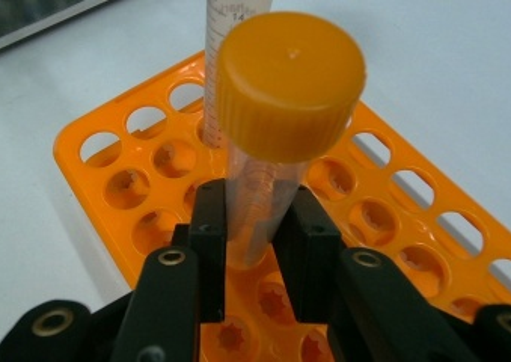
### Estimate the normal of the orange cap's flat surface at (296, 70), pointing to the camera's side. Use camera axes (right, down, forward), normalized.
[0.10, -0.46, -0.88]

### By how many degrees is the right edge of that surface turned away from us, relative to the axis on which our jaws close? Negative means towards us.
0

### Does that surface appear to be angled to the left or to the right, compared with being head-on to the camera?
right

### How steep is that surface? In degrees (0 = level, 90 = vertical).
2°

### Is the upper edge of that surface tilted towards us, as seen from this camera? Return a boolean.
false

